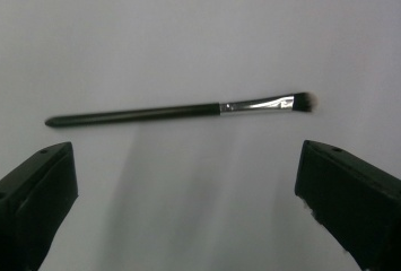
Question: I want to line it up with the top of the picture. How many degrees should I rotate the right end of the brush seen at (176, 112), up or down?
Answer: Turn it 5° down.

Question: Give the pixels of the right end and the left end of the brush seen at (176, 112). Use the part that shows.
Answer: (315, 101) and (45, 123)

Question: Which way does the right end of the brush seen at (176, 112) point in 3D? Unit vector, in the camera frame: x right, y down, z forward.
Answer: [0.99, -0.08, 0.10]

